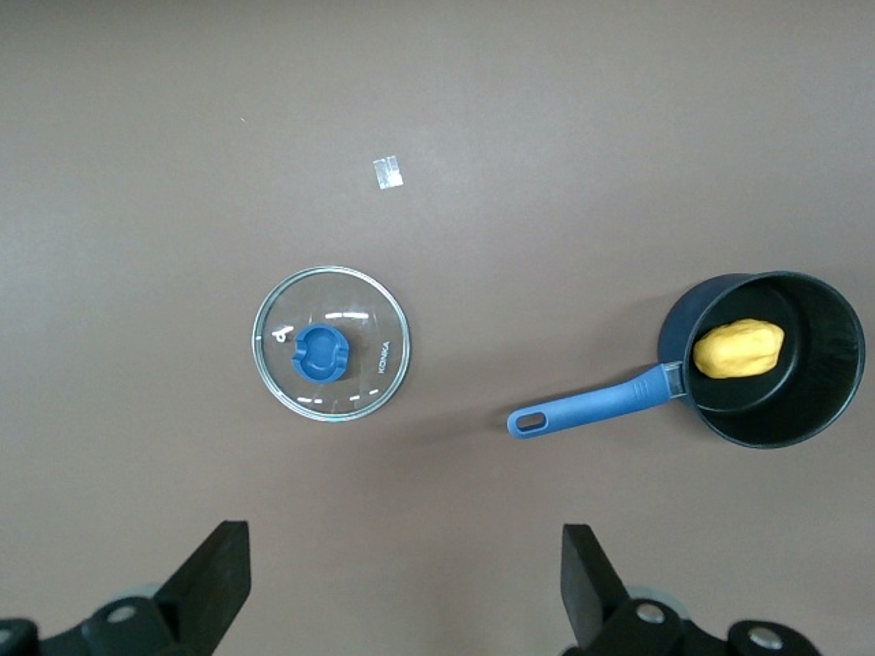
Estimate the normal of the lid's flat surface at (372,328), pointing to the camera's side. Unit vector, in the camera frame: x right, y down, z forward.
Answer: (-0.03, 0.13, -0.99)
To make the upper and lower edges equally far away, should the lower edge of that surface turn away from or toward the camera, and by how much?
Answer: turn it toward the camera by 8 degrees
